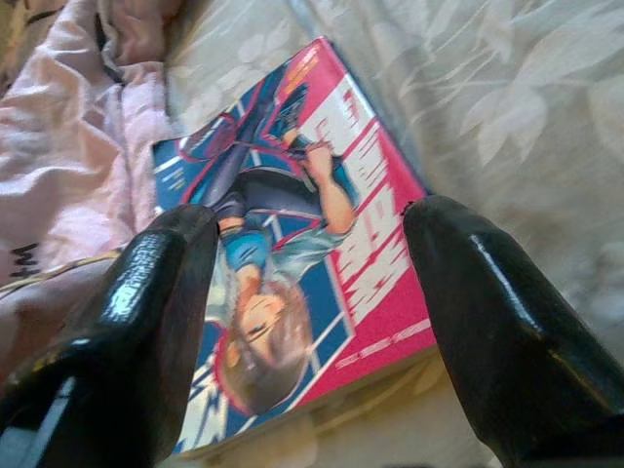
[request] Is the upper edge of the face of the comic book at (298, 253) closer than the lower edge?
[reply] no
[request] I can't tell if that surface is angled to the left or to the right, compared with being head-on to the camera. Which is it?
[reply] left
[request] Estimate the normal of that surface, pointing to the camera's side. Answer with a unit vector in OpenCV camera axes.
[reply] (-0.51, -0.41, -0.76)
